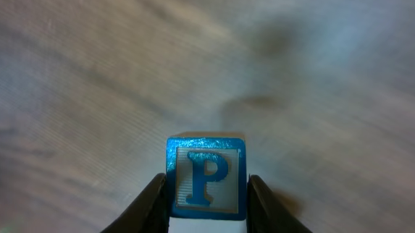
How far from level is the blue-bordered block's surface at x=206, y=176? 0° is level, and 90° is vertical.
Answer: 16°
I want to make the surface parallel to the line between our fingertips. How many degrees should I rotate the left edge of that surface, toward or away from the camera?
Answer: turn it toward the camera by 7°
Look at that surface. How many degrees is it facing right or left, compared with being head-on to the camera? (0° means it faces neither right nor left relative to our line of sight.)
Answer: left by 7°
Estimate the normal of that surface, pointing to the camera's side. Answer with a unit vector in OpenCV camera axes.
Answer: [-0.12, -0.01, -0.99]
